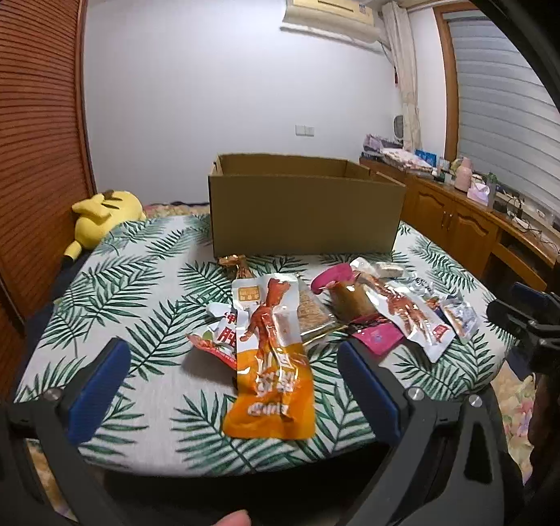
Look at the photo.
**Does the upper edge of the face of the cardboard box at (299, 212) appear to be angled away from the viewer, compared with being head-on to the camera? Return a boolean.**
false

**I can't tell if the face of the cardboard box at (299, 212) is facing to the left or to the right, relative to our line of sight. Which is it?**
to the right

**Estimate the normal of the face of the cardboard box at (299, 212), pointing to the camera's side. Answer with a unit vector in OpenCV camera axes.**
[0.18, 0.56, -0.81]

